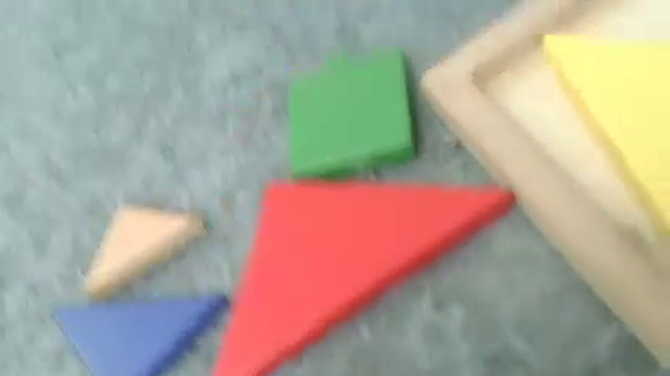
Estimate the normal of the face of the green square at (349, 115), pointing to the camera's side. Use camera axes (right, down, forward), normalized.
(-0.35, -0.50, -0.80)

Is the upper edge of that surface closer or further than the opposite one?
Further.

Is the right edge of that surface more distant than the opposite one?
No.

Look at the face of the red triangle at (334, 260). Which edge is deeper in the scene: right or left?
Left.

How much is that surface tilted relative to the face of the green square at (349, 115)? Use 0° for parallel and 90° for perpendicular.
2°.

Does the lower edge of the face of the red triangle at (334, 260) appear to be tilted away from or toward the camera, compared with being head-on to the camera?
Toward.

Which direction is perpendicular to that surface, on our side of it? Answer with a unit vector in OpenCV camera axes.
(-0.32, -0.48, -0.81)

